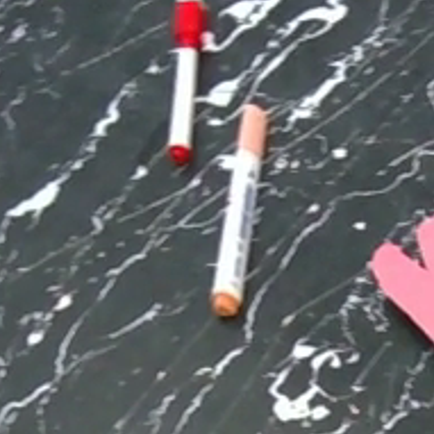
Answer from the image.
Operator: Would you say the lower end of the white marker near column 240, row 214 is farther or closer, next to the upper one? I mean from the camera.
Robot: closer
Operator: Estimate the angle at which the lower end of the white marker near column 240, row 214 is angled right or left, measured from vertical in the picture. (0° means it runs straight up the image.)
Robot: left by 9°
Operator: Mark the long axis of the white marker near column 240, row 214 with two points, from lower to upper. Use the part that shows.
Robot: column 224, row 317 and column 256, row 106
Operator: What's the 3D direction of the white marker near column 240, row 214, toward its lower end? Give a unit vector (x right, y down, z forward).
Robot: x=-0.16, y=0.76, z=-0.63
